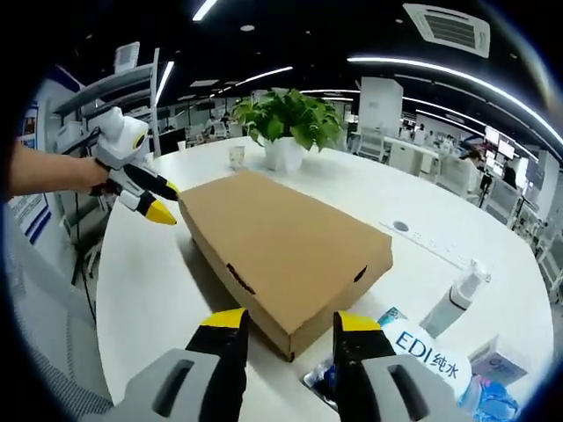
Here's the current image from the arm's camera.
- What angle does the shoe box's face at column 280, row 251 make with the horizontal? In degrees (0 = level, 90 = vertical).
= 2°
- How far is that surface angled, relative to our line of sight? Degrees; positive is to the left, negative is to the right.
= 3
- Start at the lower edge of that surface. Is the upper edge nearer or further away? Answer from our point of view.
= further away
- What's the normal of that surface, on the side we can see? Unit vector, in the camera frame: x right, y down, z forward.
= x=-0.03, y=-0.86, z=-0.51
